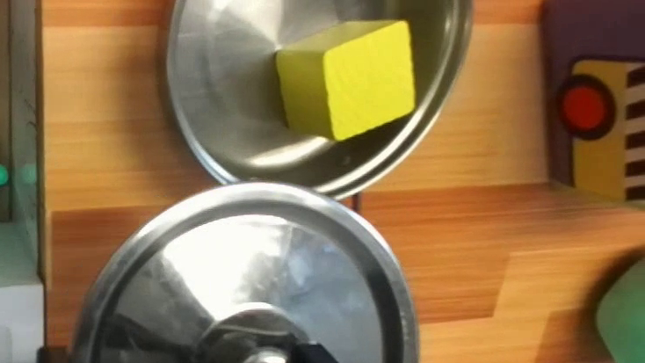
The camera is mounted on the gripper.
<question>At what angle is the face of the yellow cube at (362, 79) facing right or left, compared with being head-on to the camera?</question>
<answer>right by 34°</answer>
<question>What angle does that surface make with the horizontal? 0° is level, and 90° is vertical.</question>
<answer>5°</answer>
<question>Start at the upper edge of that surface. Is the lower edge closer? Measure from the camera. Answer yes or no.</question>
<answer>no</answer>
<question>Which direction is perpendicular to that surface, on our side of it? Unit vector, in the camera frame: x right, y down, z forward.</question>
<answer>[0.52, 0.26, -0.82]</answer>
